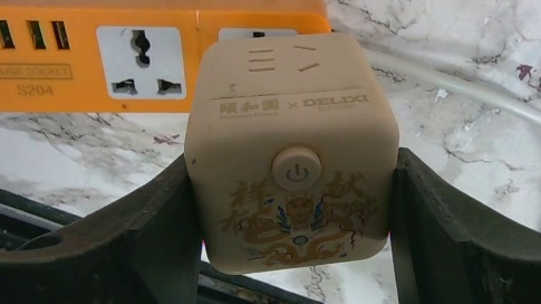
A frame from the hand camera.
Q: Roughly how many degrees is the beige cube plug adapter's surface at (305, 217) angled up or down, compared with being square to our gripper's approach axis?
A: up by 22°
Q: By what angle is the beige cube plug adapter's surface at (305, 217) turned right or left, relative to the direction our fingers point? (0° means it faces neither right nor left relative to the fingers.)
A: right by 8°
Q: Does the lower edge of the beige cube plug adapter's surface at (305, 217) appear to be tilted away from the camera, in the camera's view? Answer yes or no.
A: yes
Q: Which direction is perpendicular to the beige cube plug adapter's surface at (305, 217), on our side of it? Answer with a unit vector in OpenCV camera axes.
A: (0.03, 0.55, -0.83)
